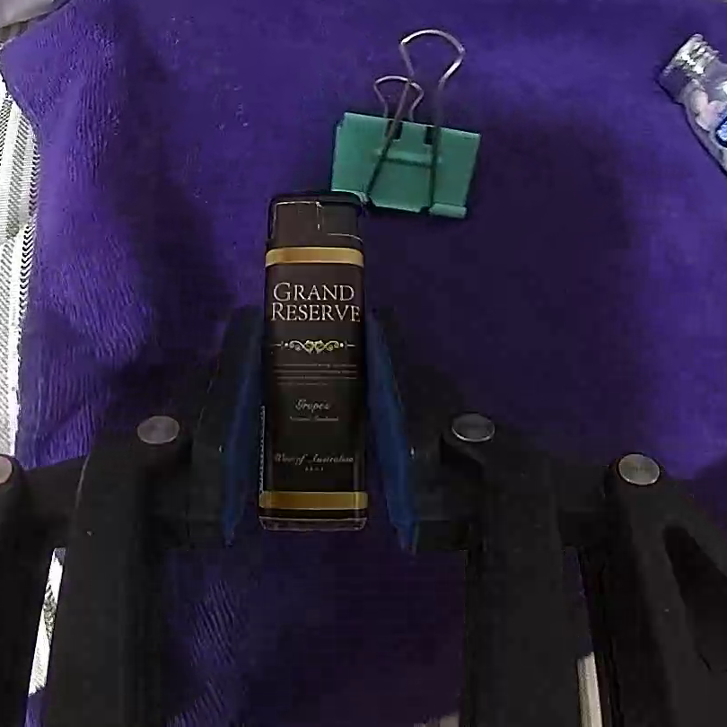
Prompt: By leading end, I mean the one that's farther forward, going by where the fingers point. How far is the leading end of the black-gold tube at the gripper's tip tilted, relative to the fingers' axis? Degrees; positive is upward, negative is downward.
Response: 45

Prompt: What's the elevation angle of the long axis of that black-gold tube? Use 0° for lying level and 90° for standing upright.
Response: 1°

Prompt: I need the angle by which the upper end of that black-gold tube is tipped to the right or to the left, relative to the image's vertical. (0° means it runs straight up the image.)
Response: 1° right

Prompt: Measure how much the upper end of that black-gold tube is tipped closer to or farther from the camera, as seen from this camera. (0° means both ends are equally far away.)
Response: 12° farther

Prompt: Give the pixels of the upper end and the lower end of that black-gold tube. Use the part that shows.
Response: (320, 193) and (313, 531)

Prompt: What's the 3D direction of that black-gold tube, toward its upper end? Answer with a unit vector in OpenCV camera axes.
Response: x=-0.01, y=-0.98, z=0.19

